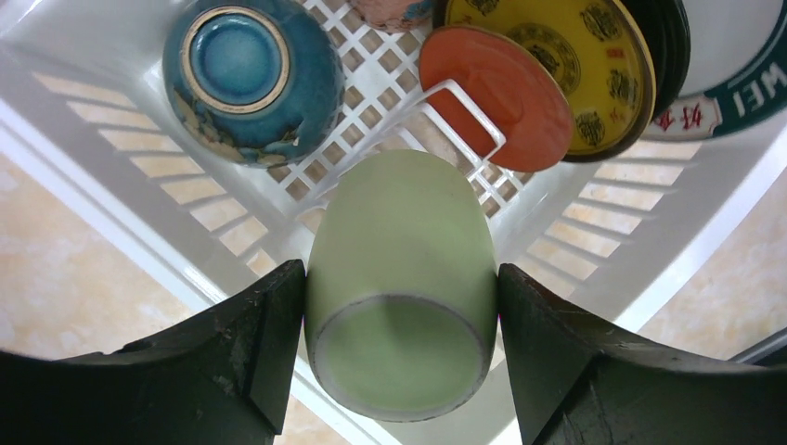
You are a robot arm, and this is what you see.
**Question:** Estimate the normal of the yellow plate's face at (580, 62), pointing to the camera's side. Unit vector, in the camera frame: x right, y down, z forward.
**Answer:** [-0.68, 0.72, -0.16]

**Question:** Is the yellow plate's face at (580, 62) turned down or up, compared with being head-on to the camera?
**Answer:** down

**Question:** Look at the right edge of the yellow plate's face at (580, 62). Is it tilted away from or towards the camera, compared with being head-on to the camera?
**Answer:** towards

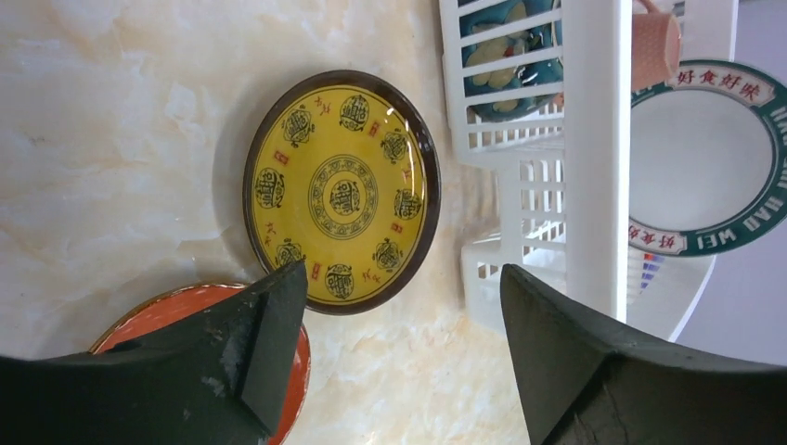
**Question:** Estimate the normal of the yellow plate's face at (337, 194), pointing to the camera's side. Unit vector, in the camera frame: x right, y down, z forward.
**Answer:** [0.67, 0.09, -0.74]

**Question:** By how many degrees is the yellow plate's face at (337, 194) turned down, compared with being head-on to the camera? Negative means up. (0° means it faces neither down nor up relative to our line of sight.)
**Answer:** 2

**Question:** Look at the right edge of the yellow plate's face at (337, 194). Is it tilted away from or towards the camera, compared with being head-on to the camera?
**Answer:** away

